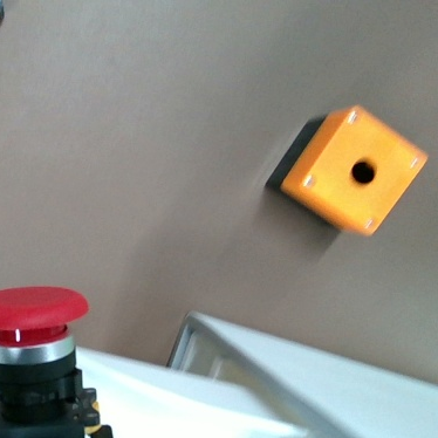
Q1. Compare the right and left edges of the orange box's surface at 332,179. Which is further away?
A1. right

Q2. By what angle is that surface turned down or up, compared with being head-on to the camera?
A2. 0 degrees

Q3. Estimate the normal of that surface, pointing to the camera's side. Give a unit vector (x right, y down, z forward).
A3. (0.34, 0.06, -0.94)

